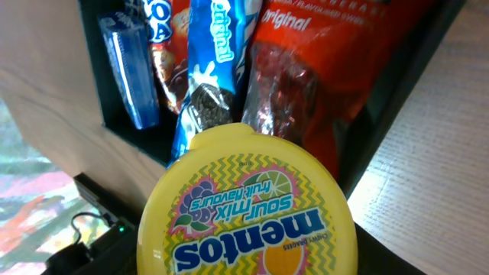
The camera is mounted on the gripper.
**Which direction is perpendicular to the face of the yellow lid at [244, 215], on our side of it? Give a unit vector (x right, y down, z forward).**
x=0.00, y=-0.34, z=-0.94

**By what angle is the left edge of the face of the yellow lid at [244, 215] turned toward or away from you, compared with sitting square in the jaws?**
0°

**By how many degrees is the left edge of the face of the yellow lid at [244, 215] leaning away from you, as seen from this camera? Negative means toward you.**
0

